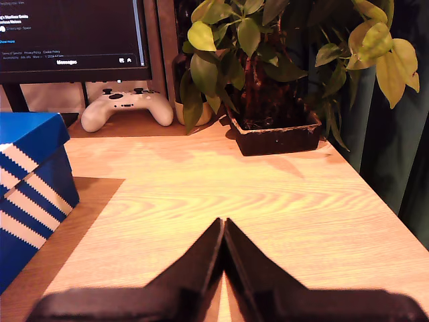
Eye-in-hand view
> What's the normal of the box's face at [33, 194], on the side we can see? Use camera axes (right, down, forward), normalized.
[0.99, 0.12, -0.10]
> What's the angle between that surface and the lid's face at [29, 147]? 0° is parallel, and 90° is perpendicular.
6 degrees
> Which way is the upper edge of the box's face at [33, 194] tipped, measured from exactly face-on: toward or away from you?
toward
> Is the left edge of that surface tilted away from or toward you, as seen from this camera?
toward
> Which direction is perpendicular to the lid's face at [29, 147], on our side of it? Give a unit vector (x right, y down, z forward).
[0.99, 0.03, -0.17]
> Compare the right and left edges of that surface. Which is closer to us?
left
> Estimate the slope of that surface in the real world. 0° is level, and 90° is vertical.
89 degrees
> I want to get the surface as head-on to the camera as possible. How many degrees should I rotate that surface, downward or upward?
turn it 1 degree up
